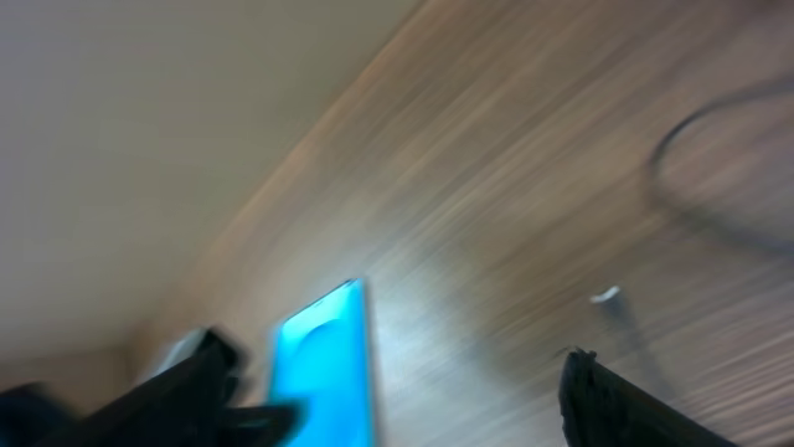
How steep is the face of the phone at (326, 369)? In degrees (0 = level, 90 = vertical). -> 37°.
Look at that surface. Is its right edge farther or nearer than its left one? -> Nearer.
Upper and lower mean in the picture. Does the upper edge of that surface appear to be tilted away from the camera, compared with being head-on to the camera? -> Yes.
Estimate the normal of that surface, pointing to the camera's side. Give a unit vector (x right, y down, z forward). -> x=-0.55, y=-0.63, z=-0.55
